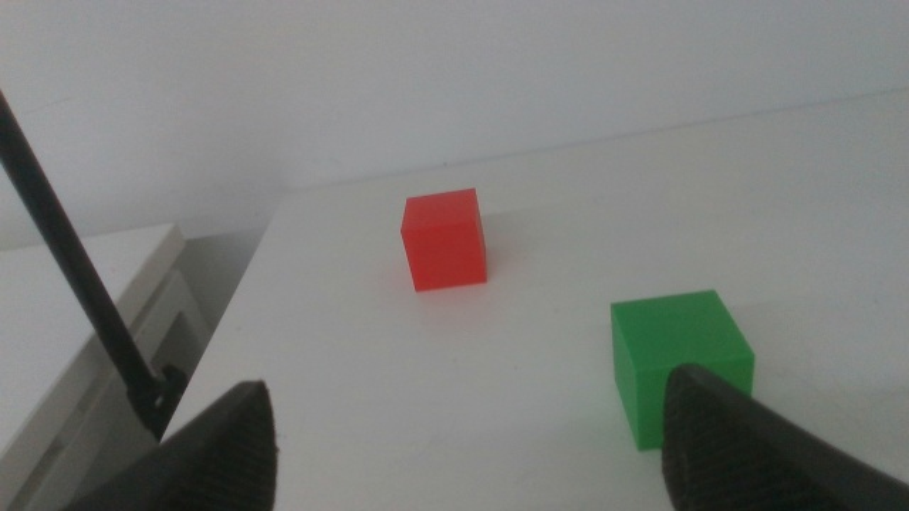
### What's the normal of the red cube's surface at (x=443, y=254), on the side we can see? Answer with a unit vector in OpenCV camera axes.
(0.03, 0.63, -0.78)

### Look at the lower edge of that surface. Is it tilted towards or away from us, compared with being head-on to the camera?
away from us

